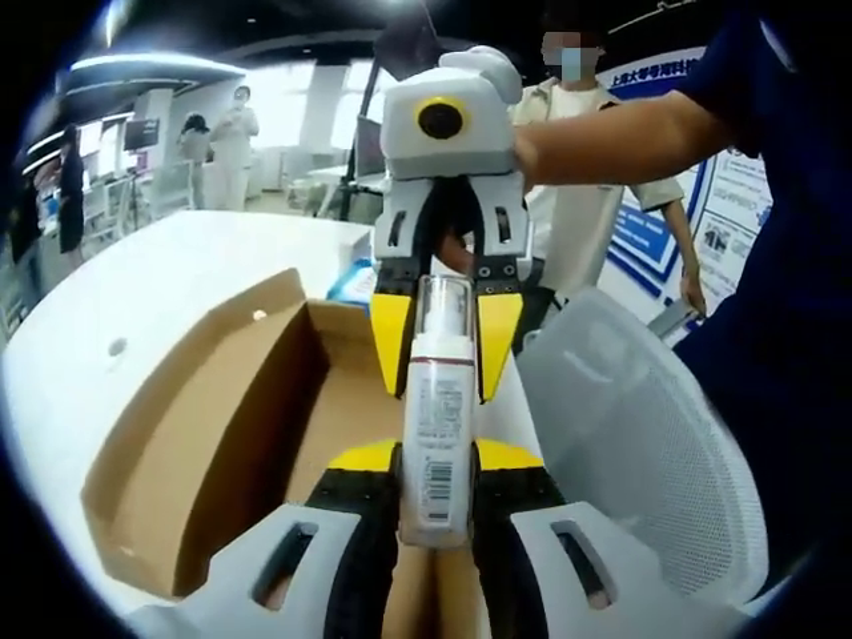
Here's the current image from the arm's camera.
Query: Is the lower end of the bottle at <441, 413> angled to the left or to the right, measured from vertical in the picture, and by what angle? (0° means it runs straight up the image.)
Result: 3° to the left
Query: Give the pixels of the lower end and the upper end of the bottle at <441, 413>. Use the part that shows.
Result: <434, 547> and <446, 275>
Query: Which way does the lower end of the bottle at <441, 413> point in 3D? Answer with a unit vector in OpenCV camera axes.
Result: (-0.06, 0.92, -0.39)
